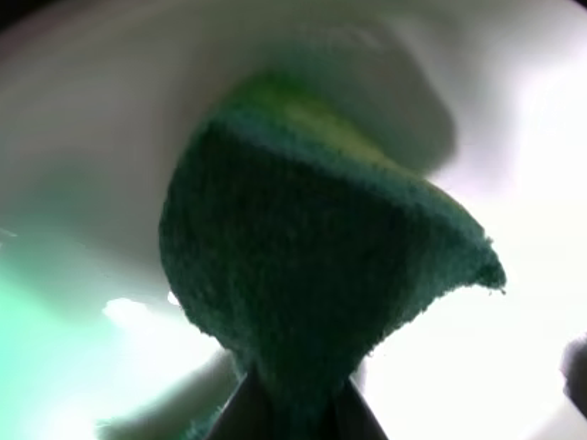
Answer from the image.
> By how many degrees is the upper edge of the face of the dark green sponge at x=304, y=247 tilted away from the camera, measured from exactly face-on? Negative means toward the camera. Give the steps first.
Normal (right, down, forward): [-0.23, -0.07, -0.97]
Result: 1
